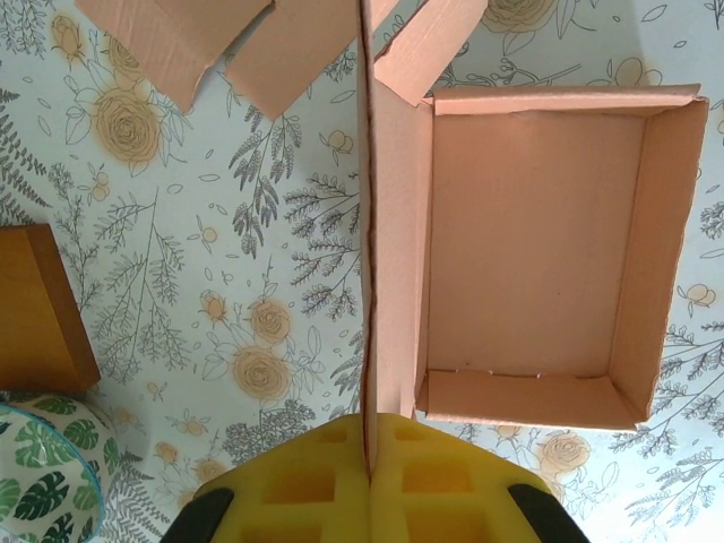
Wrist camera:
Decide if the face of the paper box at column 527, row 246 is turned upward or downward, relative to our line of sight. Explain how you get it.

Normal (right, down, forward): [-0.21, 0.26, -0.94]
Result: downward

